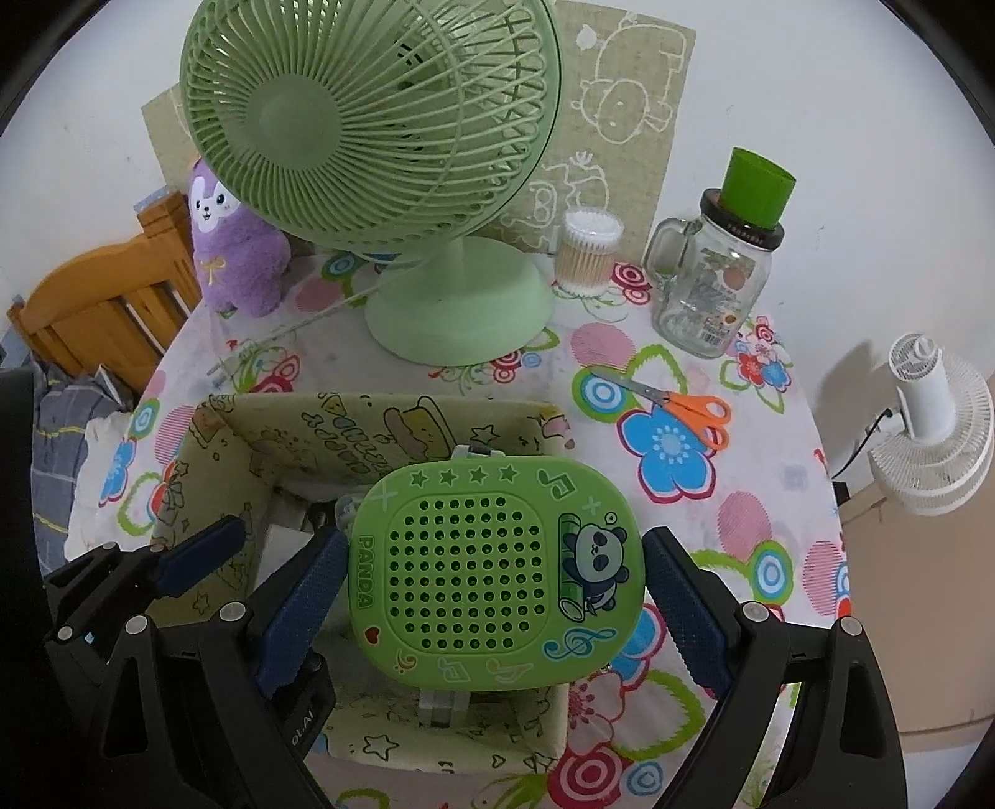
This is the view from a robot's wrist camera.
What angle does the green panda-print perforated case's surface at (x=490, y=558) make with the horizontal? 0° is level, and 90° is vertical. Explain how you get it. Normal (right, down, forward): [-0.04, -0.49, -0.87]
Up: [0.01, -0.57, -0.82]
Result: 6°.
